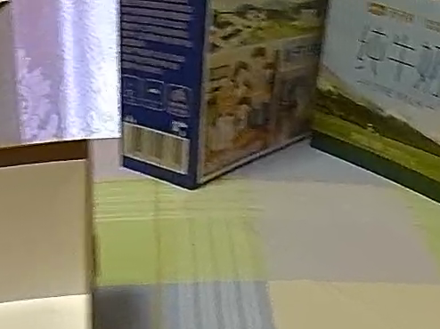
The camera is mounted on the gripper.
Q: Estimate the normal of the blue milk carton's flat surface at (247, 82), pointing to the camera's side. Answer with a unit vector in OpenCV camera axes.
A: [0.80, 0.29, -0.53]
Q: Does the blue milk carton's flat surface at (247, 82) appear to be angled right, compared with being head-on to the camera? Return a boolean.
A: True
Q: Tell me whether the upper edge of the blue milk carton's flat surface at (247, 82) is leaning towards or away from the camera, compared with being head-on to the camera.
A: Towards.
